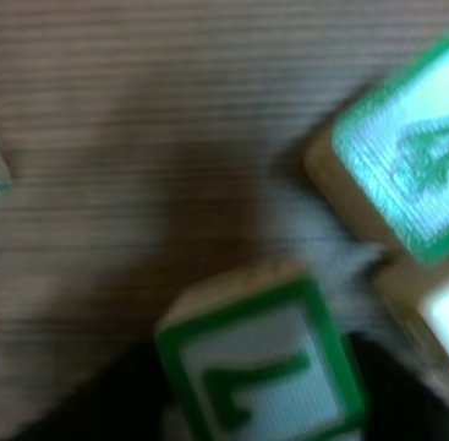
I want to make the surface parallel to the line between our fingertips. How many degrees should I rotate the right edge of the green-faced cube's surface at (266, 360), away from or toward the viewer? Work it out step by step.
Normal (right, down, forward): (-0.08, 0.03, -1.00)
Line between the fingertips: (1.00, 0.01, -0.06)
Result: Turn it away from the viewer by 1°
